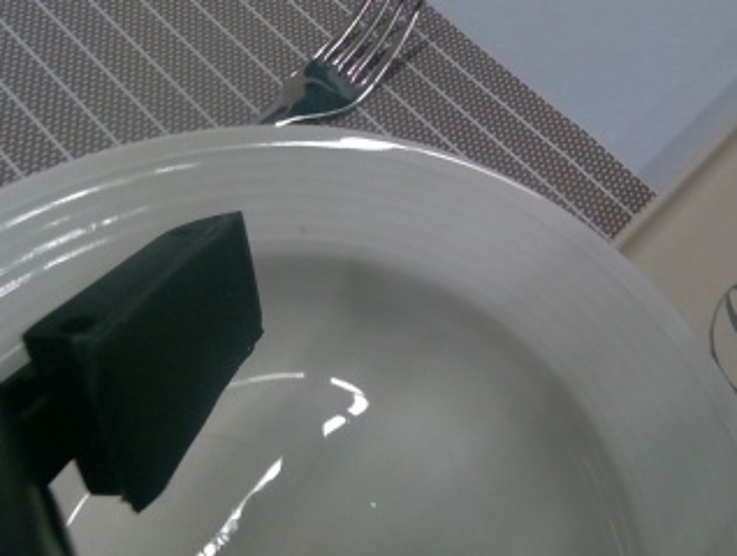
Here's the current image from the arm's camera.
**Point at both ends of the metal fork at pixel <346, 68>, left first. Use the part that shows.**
<267, 129> and <426, 7>

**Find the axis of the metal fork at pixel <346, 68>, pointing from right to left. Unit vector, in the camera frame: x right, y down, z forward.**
x=-0.67, y=0.70, z=-0.24

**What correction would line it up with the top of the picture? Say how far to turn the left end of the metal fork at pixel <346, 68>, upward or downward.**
turn it 38° up

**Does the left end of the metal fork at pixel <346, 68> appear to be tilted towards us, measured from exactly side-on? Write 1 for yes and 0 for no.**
1

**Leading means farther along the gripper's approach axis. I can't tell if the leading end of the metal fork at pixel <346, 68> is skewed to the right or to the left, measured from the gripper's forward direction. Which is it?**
right

